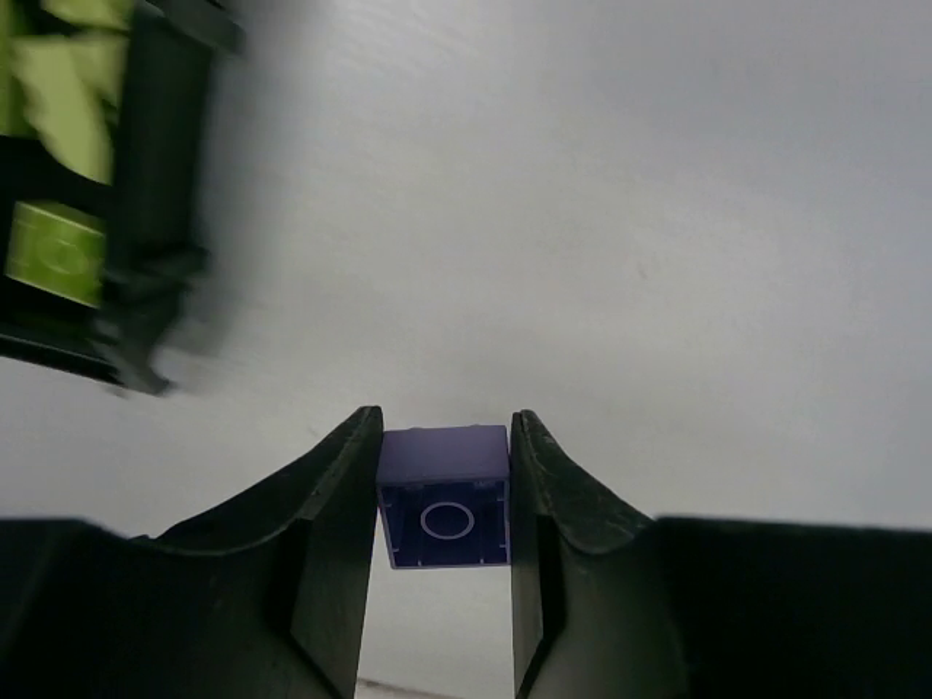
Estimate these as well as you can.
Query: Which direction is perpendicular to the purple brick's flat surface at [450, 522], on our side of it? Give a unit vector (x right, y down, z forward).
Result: x=0.03, y=0.42, z=-0.91
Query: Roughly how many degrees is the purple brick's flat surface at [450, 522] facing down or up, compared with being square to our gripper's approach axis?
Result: 25 degrees up
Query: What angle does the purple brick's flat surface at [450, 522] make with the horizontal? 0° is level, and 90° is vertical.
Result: 8 degrees
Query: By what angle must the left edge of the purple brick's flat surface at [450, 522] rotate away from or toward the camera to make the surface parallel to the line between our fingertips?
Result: turn it 2 degrees away from the camera
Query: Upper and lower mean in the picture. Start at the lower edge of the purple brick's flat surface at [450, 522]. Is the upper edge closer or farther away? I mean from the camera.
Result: closer
